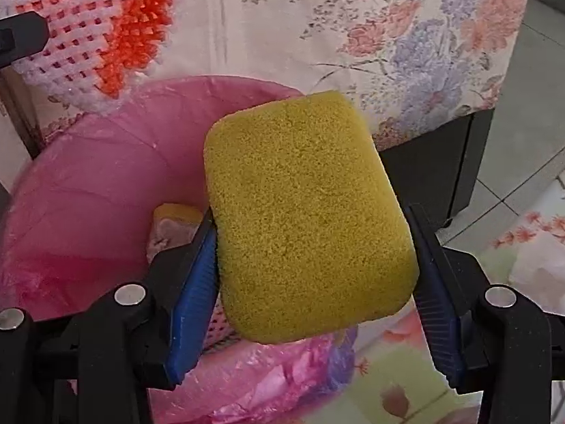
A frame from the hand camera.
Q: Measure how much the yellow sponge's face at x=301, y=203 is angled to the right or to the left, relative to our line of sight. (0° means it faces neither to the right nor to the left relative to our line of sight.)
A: To the left by 7°
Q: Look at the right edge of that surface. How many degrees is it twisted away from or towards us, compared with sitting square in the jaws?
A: Towards us by 5°
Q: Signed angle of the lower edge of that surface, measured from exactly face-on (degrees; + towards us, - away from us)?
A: 22
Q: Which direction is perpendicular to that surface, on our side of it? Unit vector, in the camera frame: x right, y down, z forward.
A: x=-0.15, y=-0.36, z=-0.92
